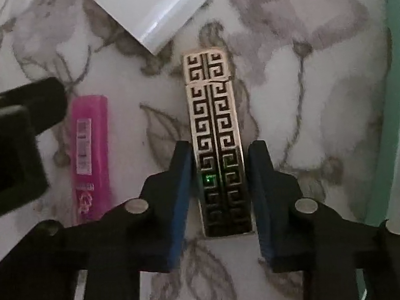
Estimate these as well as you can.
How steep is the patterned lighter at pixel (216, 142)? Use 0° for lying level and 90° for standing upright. 1°
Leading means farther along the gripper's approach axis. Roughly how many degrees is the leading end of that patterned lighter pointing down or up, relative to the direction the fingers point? 54° up
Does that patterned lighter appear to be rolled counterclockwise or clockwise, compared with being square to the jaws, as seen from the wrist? Counterclockwise
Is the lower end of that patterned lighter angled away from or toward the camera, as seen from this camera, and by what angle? 8° toward the camera
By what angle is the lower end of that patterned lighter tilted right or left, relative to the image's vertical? 7° right
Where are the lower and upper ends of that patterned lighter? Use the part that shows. (229, 235) and (204, 48)
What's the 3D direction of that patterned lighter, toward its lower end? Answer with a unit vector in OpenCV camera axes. [0.11, 0.99, -0.11]
